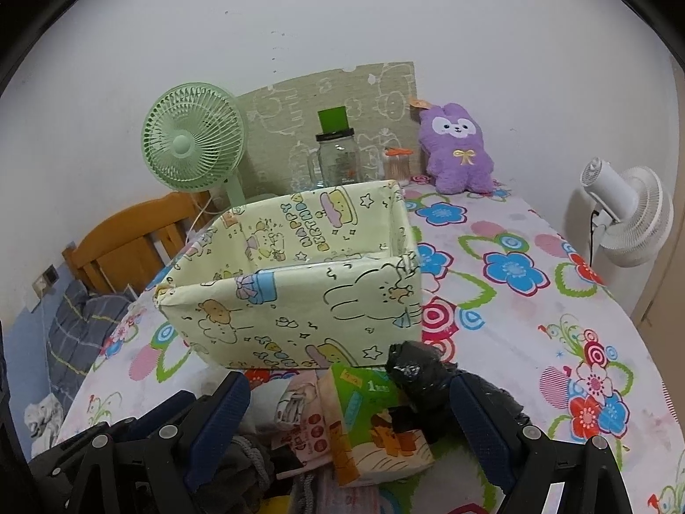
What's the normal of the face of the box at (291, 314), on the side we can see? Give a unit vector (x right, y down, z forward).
[-0.06, 0.54, -0.84]
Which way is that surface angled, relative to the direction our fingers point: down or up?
Down
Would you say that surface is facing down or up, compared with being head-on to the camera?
Down
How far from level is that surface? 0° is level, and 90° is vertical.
89°
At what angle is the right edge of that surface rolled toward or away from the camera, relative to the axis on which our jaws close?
2° toward
